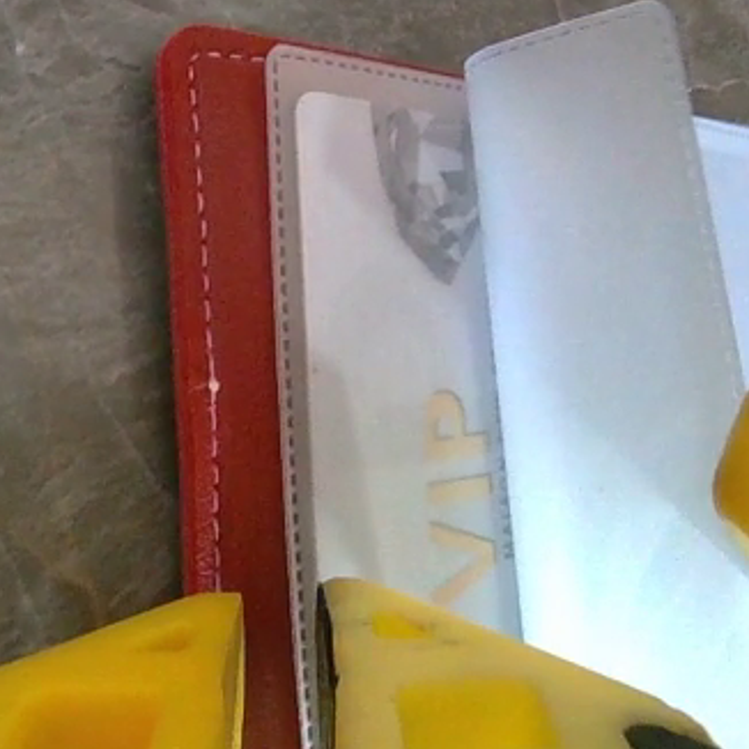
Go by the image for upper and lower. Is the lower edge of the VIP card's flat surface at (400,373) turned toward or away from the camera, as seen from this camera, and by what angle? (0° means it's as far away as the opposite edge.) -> 4° toward
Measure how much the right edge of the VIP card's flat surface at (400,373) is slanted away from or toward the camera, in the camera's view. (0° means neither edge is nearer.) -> 42° away
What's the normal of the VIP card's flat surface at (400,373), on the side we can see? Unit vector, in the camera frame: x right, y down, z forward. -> x=0.65, y=-0.05, z=-0.76
